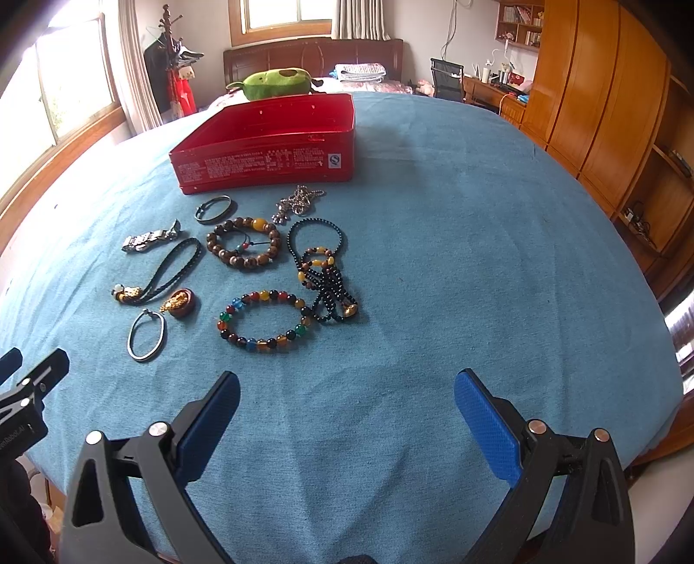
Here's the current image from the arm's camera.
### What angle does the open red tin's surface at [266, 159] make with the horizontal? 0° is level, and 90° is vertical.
88 deg

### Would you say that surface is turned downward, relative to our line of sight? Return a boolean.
true

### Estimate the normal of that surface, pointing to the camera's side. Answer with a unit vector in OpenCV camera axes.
(0.00, 0.78, -0.63)

